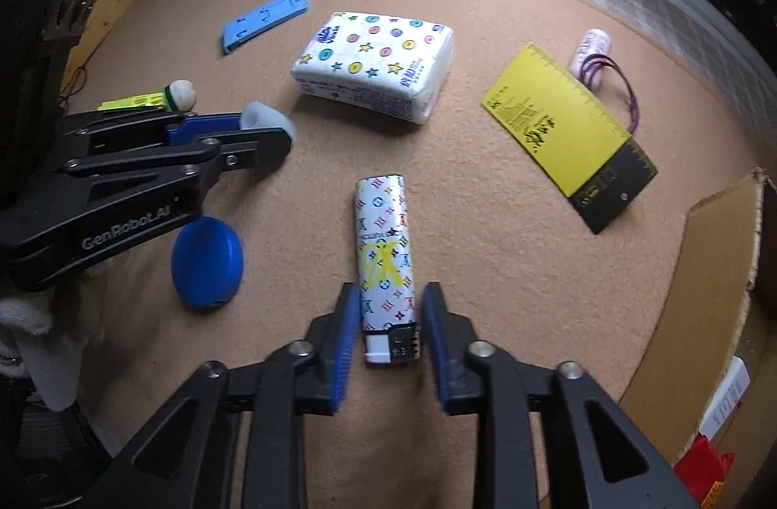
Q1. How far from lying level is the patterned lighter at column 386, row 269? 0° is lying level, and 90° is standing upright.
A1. 1°

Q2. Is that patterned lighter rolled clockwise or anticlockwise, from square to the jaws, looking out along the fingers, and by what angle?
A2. 6° anticlockwise

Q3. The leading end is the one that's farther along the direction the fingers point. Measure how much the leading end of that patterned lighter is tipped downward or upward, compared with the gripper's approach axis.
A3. 61° upward

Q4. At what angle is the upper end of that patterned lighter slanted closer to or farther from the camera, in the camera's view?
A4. 4° farther from the camera

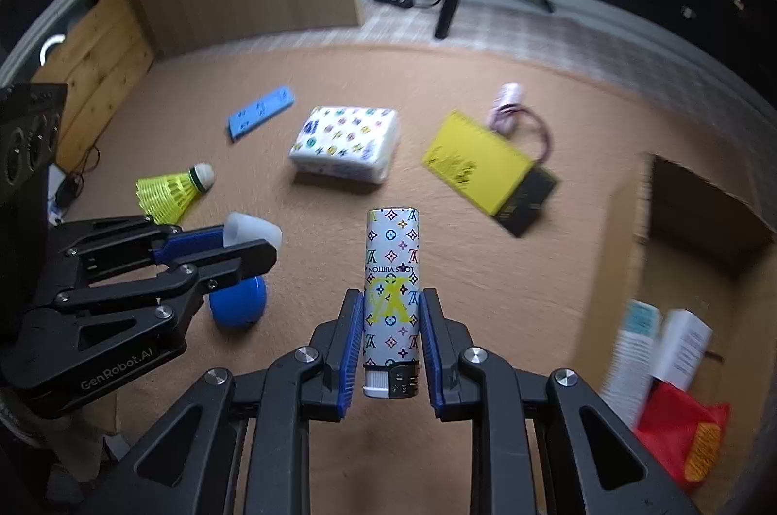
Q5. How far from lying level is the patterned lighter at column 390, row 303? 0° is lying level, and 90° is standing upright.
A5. 6°

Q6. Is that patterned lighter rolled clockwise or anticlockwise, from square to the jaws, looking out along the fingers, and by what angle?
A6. 3° clockwise

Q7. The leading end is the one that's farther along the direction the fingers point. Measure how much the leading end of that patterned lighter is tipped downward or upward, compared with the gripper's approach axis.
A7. 57° upward

